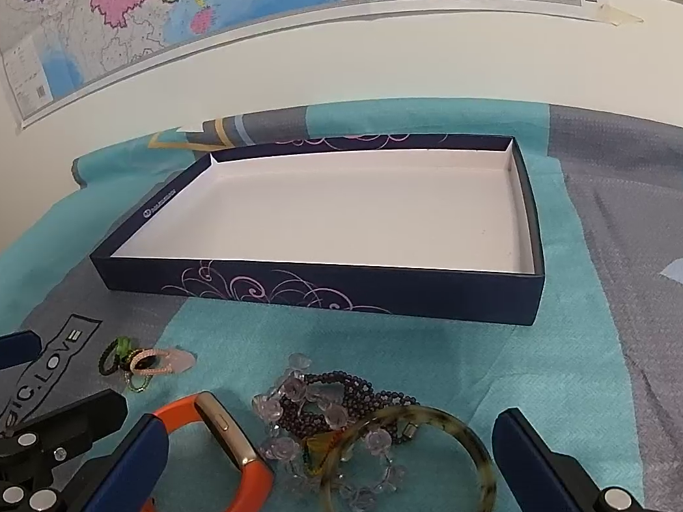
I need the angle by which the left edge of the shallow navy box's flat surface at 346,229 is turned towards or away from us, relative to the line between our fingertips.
11° away
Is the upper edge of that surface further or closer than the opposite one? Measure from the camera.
Further
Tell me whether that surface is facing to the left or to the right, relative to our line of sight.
Left
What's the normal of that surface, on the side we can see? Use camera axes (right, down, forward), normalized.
[-0.16, -0.79, -0.59]
